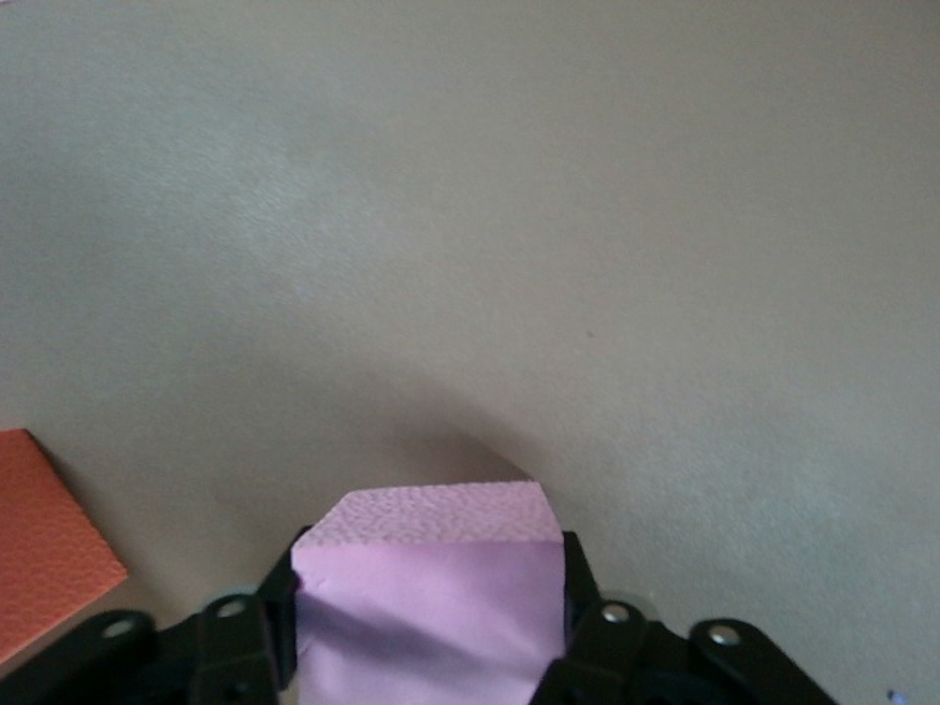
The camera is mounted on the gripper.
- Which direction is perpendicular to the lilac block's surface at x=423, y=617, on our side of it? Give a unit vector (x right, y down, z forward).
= [-0.03, -0.06, -1.00]
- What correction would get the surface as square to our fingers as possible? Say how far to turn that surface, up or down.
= Turn it 8 degrees down
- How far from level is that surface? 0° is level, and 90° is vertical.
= 5 degrees
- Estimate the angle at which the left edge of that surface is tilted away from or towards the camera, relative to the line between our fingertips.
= 1 degree away from the camera
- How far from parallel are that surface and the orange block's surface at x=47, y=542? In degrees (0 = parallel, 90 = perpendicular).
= 86 degrees
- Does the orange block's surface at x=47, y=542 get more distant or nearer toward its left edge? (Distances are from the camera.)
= Nearer
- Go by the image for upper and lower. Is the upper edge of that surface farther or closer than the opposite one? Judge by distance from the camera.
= Farther
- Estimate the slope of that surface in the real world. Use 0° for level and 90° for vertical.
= 88 degrees
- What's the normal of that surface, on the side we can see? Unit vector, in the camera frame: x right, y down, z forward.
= [0.82, -0.56, -0.06]
